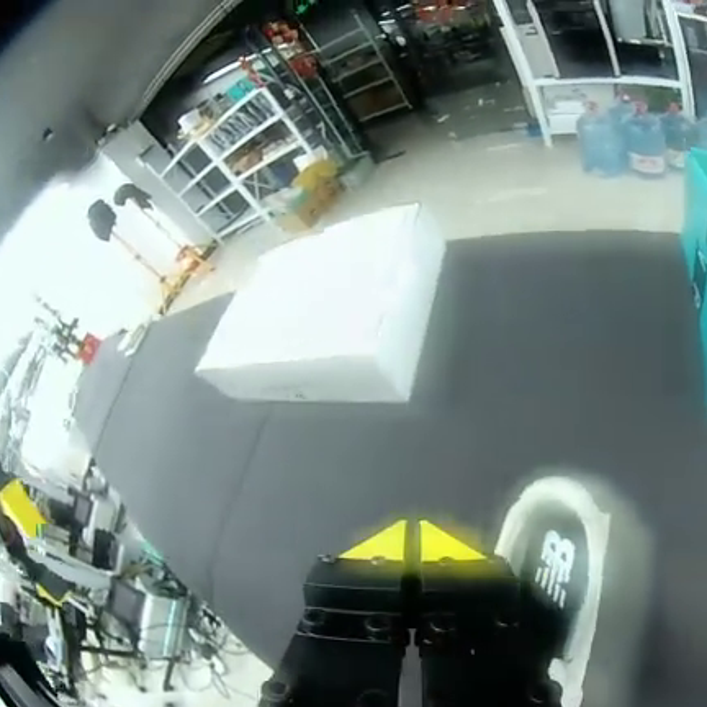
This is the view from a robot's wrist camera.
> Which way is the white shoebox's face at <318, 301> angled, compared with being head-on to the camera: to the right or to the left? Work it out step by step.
Normal (right, down, forward): [-0.53, -0.56, -0.64]
Result: To the left.
